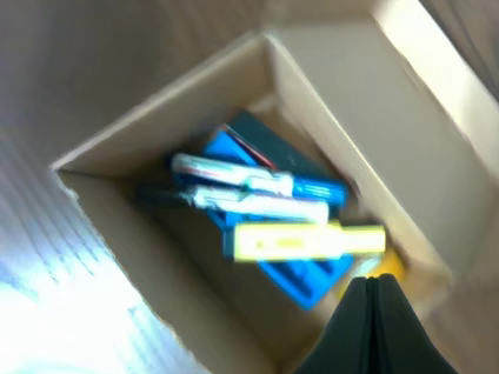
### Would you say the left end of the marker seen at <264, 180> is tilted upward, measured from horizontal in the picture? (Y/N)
Y

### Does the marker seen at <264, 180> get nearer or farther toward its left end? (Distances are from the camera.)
Farther.

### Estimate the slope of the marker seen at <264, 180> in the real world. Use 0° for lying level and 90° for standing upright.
10 deg.

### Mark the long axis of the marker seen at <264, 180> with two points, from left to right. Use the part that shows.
<171, 161> and <347, 197>

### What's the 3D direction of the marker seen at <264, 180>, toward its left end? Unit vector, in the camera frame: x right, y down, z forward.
[-0.93, -0.21, 0.29]

